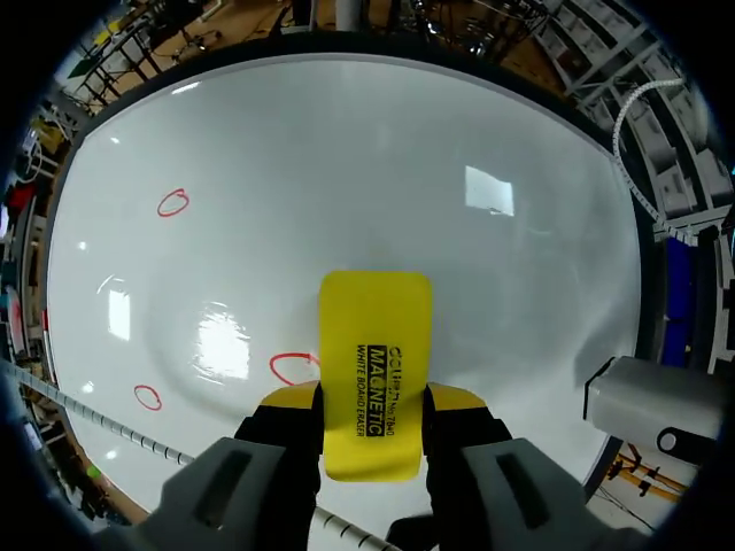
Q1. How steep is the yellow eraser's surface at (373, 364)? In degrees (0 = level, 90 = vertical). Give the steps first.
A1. Normal (right, down, forward): [0.02, -0.16, -0.99]
Up: [0.05, -0.07, -1.00]
Result: 6°

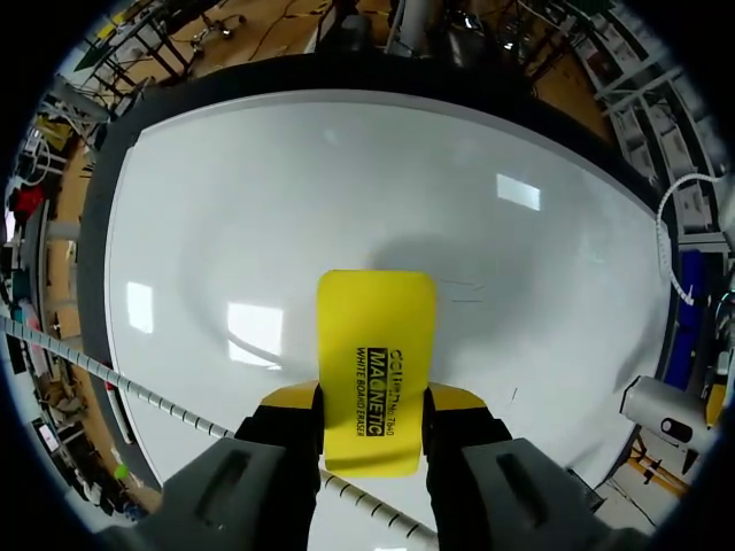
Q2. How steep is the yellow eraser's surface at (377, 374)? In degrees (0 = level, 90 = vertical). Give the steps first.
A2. Normal (right, down, forward): [-0.02, -0.05, -1.00]
Up: [0.00, 0.01, -1.00]
Result: 4°

